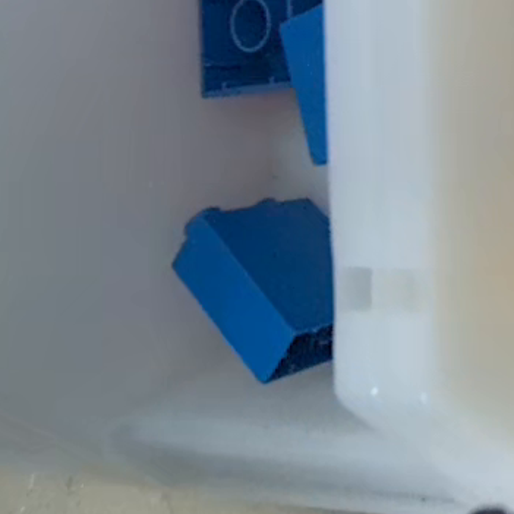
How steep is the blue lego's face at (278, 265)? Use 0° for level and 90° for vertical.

89 degrees

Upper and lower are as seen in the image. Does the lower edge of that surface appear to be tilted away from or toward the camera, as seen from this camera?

toward

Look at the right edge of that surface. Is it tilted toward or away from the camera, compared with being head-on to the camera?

away

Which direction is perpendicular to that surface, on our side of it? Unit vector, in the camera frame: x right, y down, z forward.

x=0.36, y=-0.70, z=-0.61

